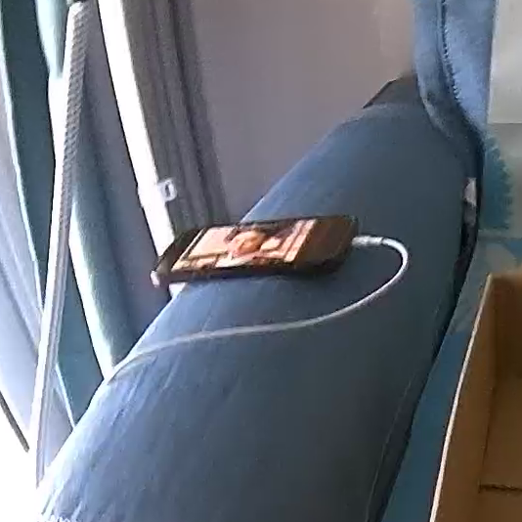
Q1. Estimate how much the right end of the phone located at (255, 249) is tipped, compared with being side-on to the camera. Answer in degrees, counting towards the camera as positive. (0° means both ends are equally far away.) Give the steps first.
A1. Ends: right (357, 239); left (153, 263)
Axis, left to right (right, down, forward): [0.95, -0.07, -0.30]
Result: 18

